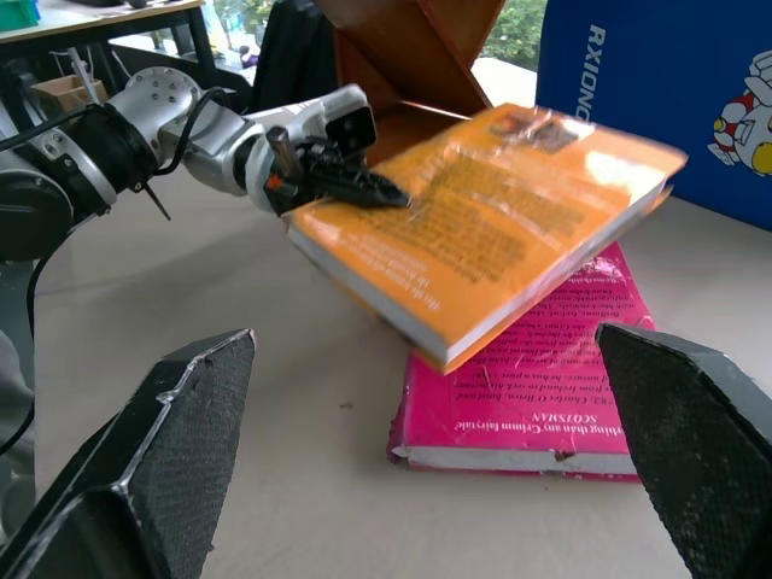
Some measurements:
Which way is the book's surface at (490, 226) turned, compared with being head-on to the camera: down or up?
Up
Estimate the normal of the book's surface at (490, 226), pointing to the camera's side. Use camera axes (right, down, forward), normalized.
[-0.10, -0.70, -0.70]
